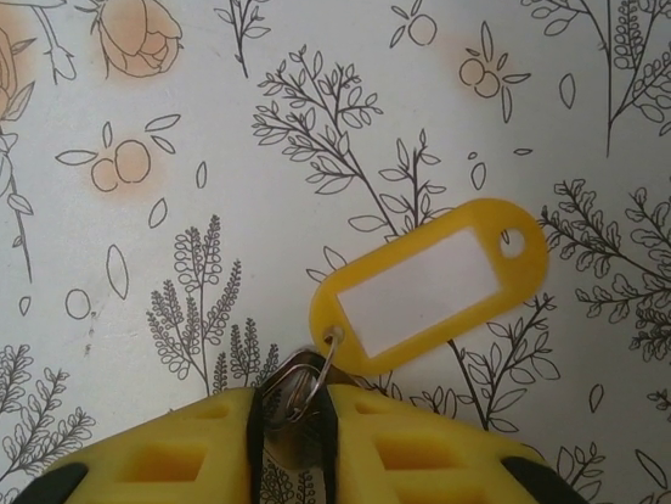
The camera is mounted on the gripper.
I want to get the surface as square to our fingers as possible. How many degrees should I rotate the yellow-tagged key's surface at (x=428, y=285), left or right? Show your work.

Normal (right, down, forward): [0.05, 0.07, -1.00]
Fingers: [-0.10, -0.47, 0.88]
Result: turn it right by 4°

